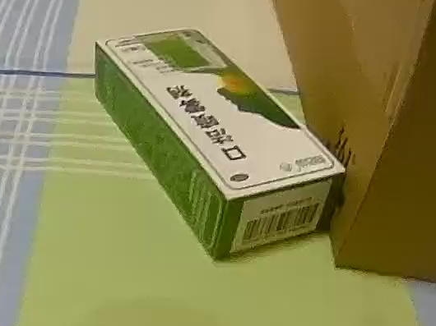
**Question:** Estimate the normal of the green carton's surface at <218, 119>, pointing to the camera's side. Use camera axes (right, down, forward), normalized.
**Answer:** x=0.17, y=-0.77, z=-0.62

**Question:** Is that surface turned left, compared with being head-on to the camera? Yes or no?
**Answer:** no

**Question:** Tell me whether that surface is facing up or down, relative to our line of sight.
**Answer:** up

